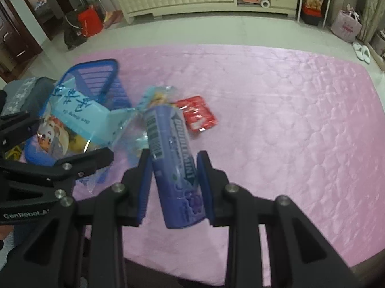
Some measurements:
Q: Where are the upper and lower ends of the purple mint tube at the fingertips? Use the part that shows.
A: (161, 104) and (187, 227)
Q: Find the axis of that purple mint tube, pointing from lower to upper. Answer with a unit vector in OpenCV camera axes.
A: x=-0.23, y=-0.95, z=0.19
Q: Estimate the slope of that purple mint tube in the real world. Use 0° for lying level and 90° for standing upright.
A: 14 degrees.
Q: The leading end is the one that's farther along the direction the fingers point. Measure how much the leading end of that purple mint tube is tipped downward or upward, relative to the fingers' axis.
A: 52 degrees upward.
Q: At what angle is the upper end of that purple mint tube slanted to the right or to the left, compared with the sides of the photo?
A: 12 degrees to the left.
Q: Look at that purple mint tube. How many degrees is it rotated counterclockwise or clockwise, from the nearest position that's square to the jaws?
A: 15 degrees counterclockwise.
